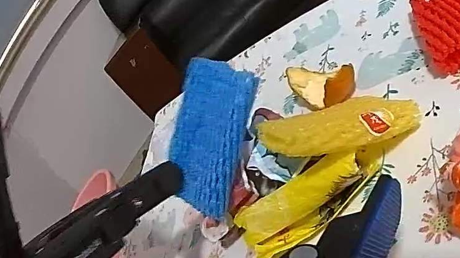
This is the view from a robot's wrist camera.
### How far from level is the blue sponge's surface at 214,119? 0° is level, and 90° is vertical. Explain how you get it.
Normal (right, down, forward): (-0.54, -0.17, -0.82)
Up: (-0.71, -0.59, -0.39)
Result: 36°

